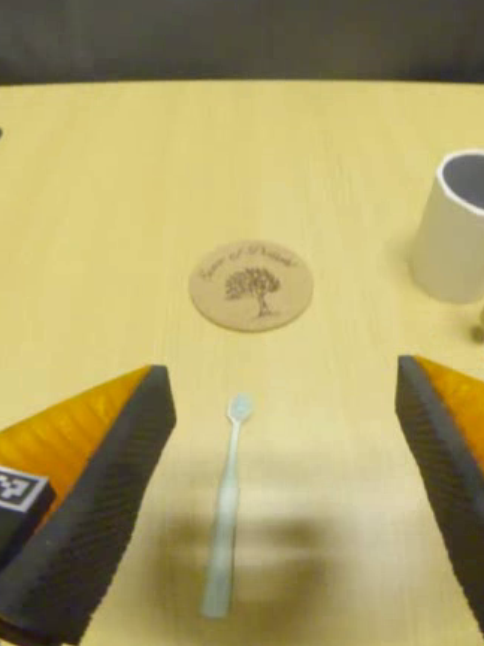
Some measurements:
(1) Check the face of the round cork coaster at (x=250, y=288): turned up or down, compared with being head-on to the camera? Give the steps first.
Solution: Normal (right, down, forward): (-0.03, -0.54, -0.84)
Result: up
